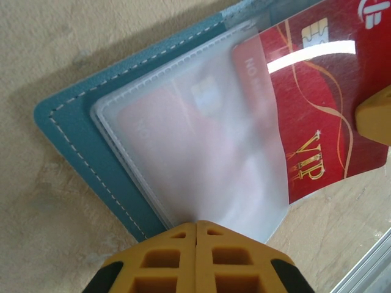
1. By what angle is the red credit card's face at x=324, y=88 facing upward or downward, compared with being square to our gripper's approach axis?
Down by 7 deg.
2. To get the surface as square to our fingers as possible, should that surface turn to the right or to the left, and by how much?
Turn it left by 9 deg.
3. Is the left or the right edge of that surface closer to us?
Left.
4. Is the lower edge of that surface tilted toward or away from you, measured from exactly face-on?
Away.
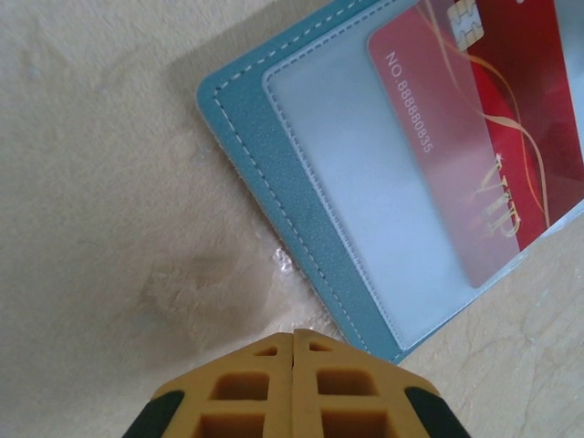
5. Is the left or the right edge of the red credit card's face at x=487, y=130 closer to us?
Left.
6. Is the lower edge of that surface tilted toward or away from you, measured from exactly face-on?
Away.
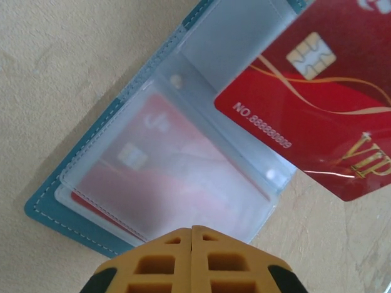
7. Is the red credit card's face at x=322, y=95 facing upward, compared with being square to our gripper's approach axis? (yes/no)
No.
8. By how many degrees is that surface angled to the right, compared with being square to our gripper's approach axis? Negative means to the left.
-1
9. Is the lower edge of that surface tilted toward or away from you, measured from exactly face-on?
Away.
